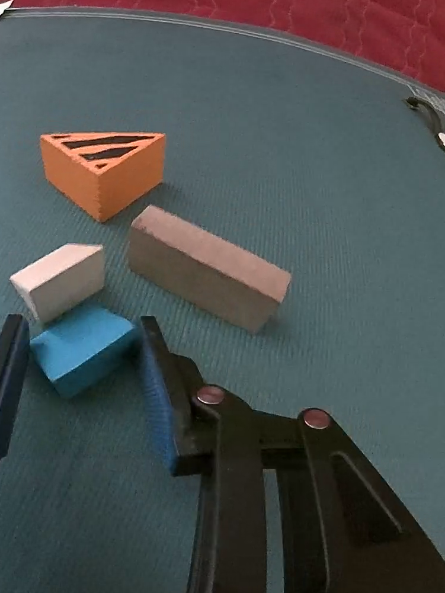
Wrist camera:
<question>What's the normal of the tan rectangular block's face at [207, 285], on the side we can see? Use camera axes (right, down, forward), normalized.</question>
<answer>(-0.40, 0.73, -0.56)</answer>
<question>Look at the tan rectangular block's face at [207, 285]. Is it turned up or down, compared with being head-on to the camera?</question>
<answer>Down</answer>
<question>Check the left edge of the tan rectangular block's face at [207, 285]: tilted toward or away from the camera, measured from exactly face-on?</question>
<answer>Away</answer>
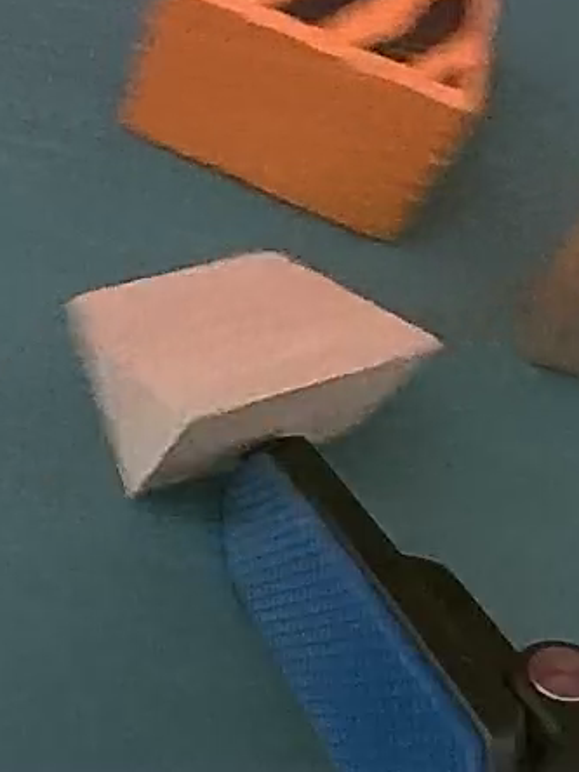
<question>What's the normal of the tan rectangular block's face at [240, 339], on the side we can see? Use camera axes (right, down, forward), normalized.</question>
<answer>(0.11, -0.74, -0.66)</answer>
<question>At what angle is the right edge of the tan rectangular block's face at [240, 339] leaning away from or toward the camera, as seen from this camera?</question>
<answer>7° away</answer>
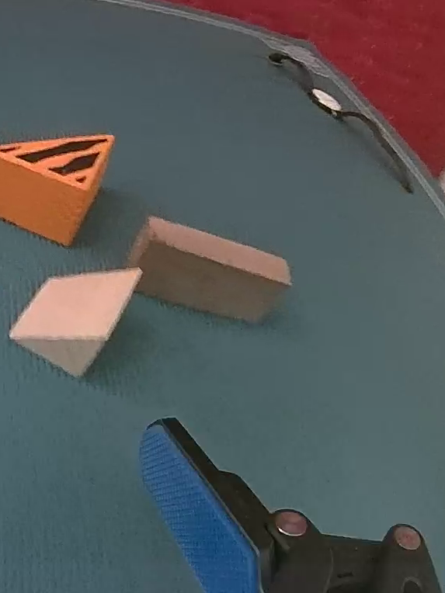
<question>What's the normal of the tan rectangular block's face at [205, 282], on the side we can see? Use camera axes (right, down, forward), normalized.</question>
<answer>(0.07, 0.77, -0.63)</answer>
